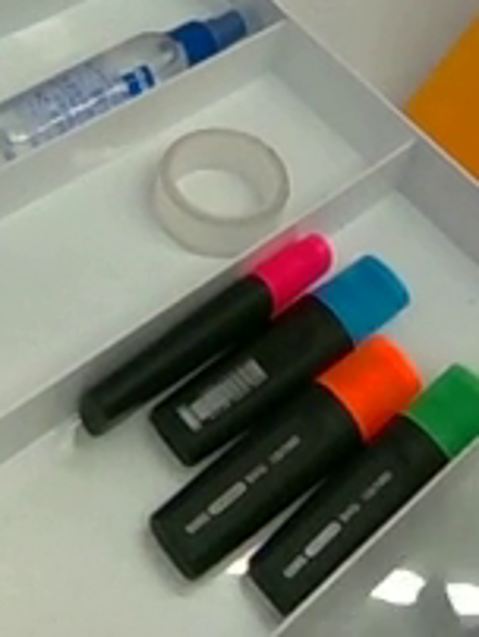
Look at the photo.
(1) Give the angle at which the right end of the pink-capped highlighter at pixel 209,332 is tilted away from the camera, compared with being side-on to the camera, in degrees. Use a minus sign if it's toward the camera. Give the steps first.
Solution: Ends: right 330,246; left 81,422
Axis, left to right (right, down, forward): [0.76, -0.51, 0.41]
Result: 23
